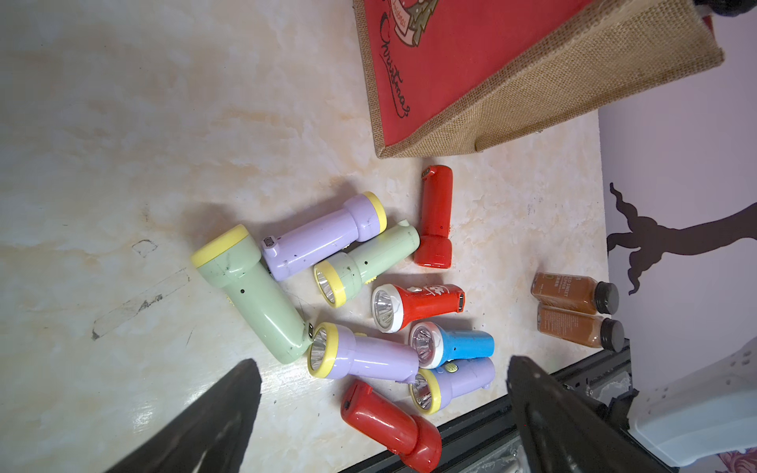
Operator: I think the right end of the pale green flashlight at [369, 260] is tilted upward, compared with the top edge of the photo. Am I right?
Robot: yes
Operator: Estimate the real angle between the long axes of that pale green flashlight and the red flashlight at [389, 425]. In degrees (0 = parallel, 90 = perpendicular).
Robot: 64°
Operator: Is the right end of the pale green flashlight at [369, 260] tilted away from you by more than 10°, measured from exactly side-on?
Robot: yes
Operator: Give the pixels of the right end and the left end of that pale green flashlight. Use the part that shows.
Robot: [416, 229] and [321, 292]
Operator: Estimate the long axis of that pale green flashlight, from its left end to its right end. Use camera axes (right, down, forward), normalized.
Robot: (0.74, -0.42, 0.53)
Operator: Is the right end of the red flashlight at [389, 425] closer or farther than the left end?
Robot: farther
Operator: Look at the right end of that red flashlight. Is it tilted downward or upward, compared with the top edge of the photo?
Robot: downward
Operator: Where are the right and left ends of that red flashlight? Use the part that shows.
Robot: [440, 457] and [343, 396]
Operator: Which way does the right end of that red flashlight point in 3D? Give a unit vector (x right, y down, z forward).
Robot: (0.73, 0.62, 0.29)
